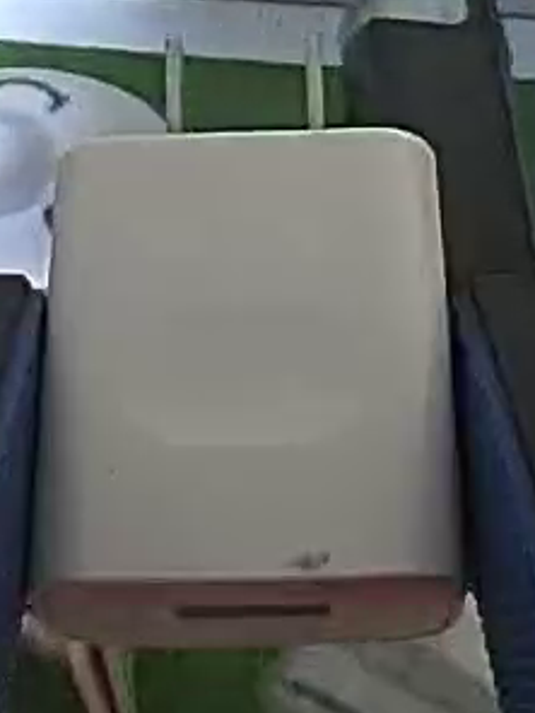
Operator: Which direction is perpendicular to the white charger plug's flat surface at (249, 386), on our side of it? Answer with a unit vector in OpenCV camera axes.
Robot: [-0.08, -0.39, -0.92]
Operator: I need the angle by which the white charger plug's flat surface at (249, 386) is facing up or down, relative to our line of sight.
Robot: 22 deg up
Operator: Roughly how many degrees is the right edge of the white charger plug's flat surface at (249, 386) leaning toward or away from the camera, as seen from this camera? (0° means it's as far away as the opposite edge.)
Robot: 6 deg toward
